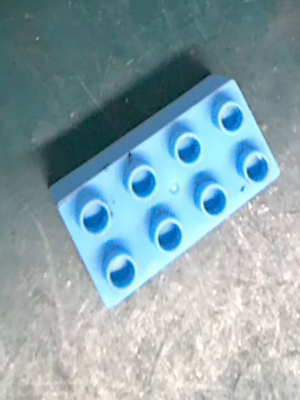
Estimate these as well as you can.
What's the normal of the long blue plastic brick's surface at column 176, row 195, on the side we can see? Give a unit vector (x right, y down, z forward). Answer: [0.24, 0.19, -0.95]
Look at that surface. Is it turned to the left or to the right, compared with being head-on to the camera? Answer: Right
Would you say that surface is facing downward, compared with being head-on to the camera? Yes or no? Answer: Yes
